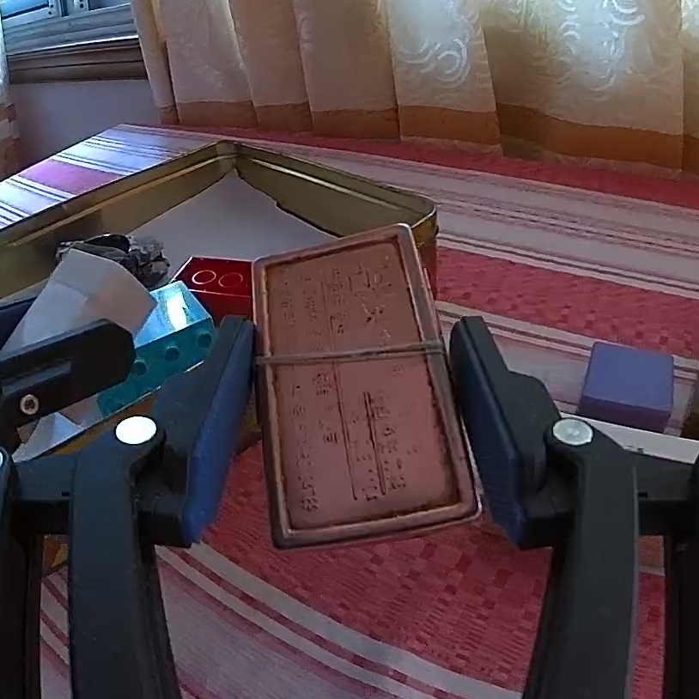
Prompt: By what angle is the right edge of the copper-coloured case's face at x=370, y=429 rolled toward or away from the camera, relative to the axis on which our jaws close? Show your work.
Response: Normal (right, down, forward): (-0.19, -0.38, -0.91)
Line between the fingertips: (1.00, 0.00, 0.00)
Result: 11 degrees toward the camera

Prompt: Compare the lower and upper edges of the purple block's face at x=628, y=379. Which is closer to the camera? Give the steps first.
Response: Normal (right, down, forward): (-0.09, -0.74, -0.67)
Result: the lower edge

